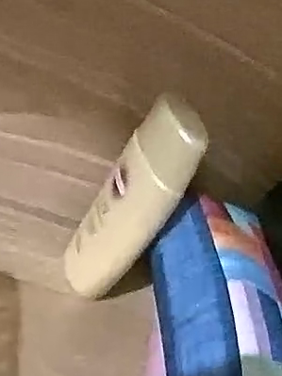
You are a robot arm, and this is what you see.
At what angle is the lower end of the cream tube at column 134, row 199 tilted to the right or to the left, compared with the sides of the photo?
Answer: Left by 32°
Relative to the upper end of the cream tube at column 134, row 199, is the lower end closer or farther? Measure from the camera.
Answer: Farther
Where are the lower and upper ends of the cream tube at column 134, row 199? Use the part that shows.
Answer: column 72, row 290 and column 188, row 104
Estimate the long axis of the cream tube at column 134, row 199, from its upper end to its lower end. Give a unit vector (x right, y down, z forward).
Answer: [-0.50, 0.73, 0.46]
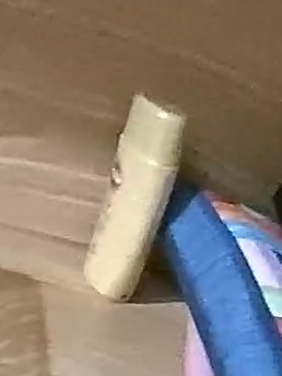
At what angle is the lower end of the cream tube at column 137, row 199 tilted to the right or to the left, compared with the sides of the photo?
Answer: Left by 17°
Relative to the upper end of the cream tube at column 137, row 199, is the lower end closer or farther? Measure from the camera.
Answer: Farther
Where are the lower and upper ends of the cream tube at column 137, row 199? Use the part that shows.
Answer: column 105, row 295 and column 163, row 103
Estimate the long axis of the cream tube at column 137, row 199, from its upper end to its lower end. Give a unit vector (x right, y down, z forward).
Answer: [-0.33, 0.89, 0.32]
